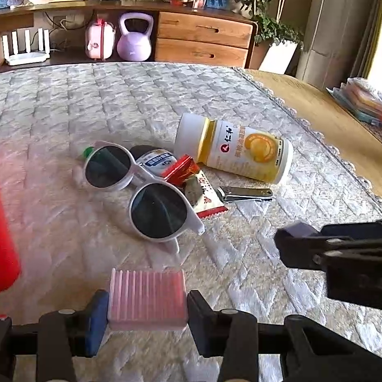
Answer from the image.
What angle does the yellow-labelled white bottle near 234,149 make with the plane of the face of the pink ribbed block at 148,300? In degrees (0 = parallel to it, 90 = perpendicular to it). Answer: 9 deg
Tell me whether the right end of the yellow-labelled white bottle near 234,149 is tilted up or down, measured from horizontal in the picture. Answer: down
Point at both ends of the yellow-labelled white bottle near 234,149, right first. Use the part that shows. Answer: 289,168 and 177,131
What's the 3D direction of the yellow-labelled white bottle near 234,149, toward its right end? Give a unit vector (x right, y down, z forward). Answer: x=0.95, y=0.30, z=-0.04
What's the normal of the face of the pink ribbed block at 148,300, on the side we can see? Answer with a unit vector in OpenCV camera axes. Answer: x=0.05, y=-0.77, z=-0.64
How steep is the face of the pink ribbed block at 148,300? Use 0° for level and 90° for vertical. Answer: 7 deg
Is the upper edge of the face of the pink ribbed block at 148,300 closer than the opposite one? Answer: no
